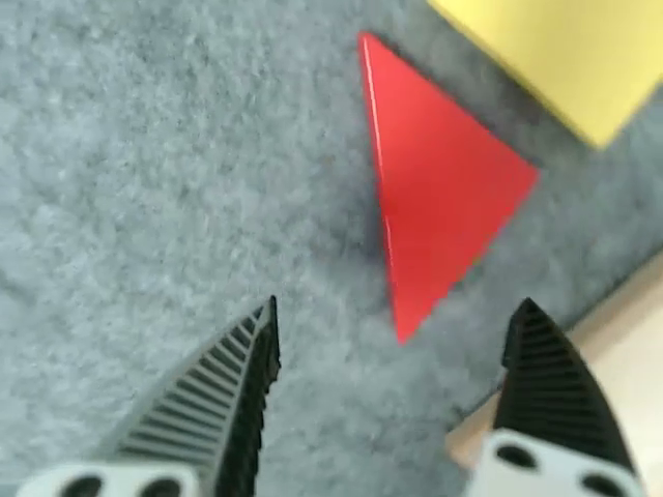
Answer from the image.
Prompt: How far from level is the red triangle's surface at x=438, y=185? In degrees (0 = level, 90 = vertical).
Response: 1 deg

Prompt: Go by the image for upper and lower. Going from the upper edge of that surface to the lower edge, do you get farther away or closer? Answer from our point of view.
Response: Farther away

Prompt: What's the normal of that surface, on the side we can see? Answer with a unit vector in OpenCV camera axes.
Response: x=0.05, y=0.35, z=-0.93

